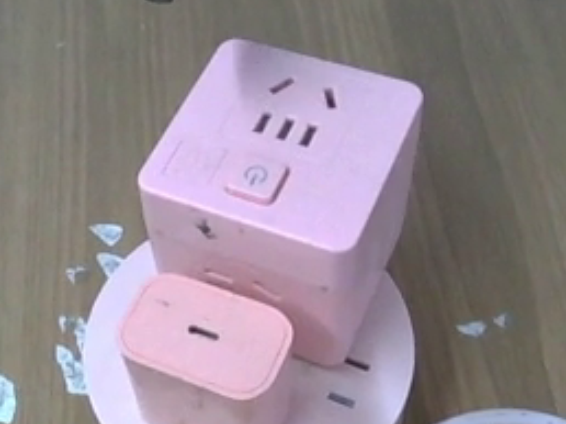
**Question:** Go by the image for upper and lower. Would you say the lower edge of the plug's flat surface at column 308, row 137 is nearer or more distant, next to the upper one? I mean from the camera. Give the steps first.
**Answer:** Normal (right, down, forward): x=-0.01, y=-0.62, z=-0.79
Result: Nearer

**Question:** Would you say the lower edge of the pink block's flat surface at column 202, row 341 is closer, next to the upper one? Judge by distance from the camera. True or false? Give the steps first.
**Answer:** Normal (right, down, forward): x=-0.02, y=-0.58, z=-0.82
Result: True

